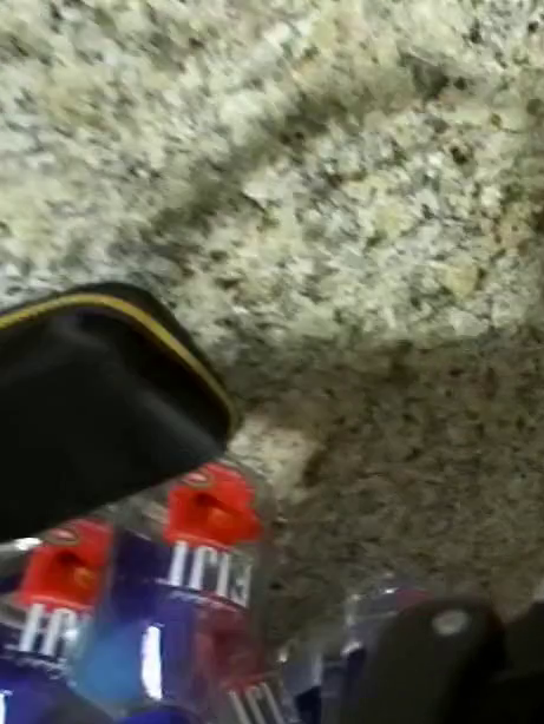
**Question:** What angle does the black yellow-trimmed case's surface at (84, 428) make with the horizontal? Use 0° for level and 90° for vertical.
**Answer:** 2°

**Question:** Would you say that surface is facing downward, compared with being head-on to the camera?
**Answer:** yep

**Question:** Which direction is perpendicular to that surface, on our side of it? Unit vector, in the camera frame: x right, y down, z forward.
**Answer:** x=-0.03, y=0.56, z=-0.82

